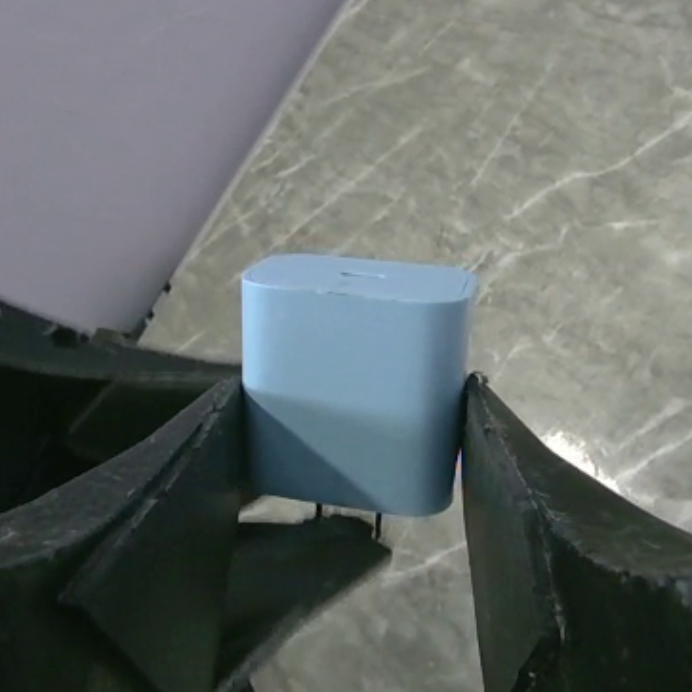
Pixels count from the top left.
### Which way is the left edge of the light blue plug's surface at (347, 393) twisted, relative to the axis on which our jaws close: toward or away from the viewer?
Away from the viewer

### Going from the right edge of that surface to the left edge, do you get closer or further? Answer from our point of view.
Further

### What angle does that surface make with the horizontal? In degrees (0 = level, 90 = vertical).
41 degrees

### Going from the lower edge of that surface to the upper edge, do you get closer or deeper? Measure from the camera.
Closer

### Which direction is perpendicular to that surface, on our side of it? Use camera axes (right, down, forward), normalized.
(-0.22, 0.29, -0.93)

